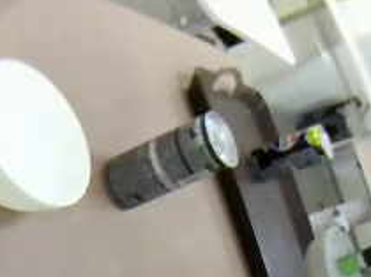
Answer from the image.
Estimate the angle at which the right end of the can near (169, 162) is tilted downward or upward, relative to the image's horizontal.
24 deg up
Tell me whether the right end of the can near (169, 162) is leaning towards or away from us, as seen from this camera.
towards
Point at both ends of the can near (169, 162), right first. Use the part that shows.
(232, 135) and (107, 190)
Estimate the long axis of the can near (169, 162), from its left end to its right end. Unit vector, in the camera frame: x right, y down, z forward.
[0.85, -0.39, -0.36]
